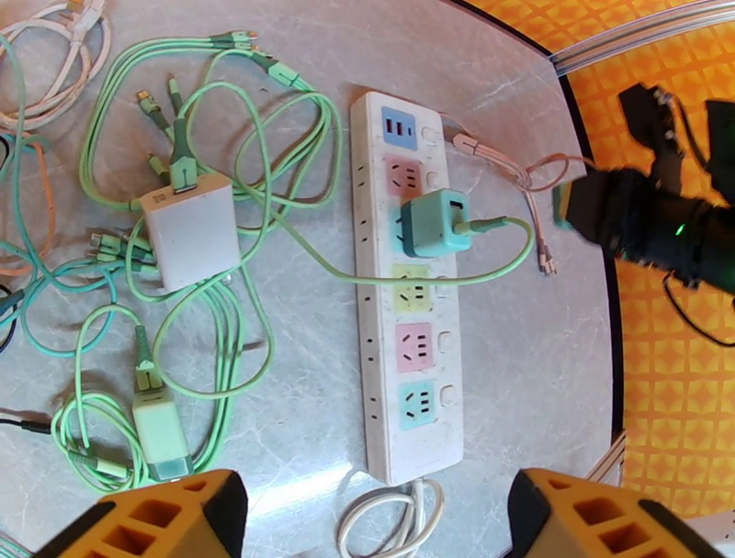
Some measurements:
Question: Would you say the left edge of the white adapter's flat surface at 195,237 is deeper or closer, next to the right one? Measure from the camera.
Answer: Closer.

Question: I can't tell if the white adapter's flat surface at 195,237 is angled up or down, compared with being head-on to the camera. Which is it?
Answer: Down.

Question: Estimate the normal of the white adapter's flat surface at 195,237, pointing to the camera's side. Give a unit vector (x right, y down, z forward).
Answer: x=0.67, y=0.40, z=-0.62

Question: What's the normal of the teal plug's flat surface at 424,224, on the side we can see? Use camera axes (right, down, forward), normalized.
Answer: x=-0.84, y=0.01, z=-0.55

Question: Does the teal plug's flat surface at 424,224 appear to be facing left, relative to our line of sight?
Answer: Yes.

